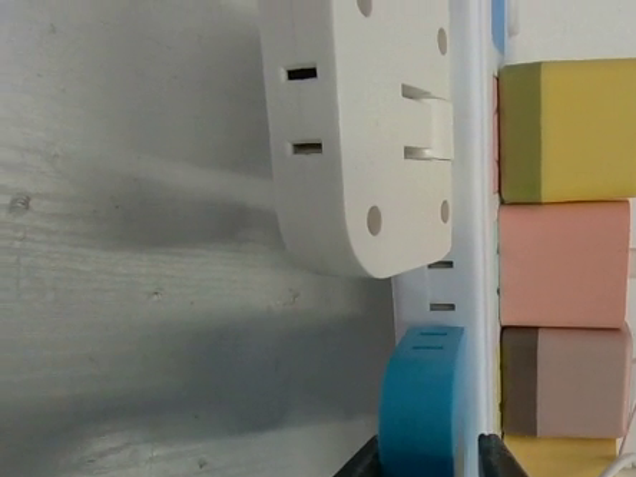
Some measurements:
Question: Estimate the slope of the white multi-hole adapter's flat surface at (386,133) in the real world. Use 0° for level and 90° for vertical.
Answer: 14 degrees

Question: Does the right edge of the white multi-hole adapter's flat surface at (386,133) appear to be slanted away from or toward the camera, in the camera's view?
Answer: away

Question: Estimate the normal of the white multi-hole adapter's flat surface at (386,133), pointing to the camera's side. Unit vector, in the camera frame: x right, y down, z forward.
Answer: (0.79, 0.01, -0.61)

